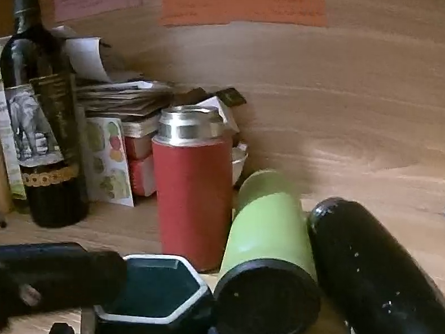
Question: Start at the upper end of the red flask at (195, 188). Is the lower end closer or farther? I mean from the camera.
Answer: Farther.

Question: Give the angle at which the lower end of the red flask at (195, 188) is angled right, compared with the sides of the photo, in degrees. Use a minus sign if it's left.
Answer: 3

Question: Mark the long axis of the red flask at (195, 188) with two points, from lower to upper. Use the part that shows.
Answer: (197, 272) and (189, 105)

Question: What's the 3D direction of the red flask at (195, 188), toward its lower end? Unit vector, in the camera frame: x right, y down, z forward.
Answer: x=0.01, y=0.96, z=0.27

